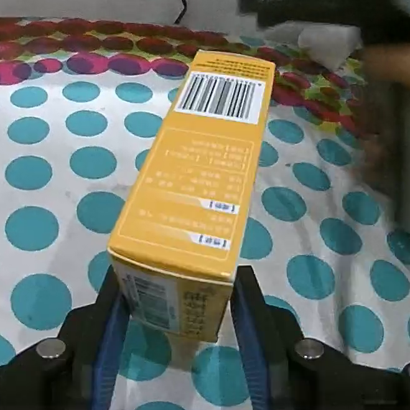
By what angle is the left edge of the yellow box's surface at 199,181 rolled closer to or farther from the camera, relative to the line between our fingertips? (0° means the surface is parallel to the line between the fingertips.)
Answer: 1 degree farther from the camera.
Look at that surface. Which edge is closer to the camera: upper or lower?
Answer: The lower edge.
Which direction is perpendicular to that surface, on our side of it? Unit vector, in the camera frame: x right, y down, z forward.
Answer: [0.06, -0.57, -0.82]
